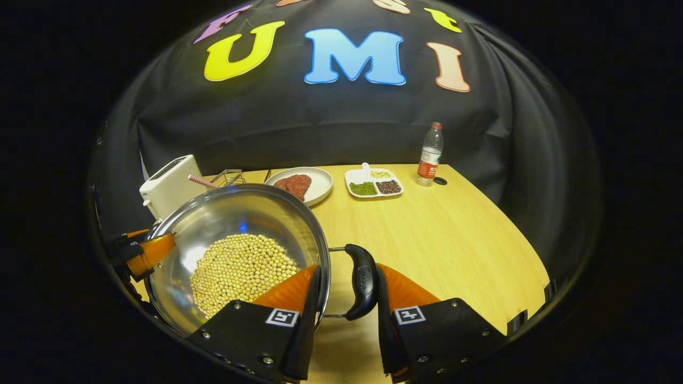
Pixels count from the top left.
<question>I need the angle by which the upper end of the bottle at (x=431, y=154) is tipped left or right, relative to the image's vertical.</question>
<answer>14° right</answer>
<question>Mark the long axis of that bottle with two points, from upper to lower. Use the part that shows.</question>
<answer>(x=437, y=122) and (x=422, y=185)</answer>
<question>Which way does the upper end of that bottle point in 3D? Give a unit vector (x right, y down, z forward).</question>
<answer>x=0.07, y=-0.89, z=-0.46</answer>
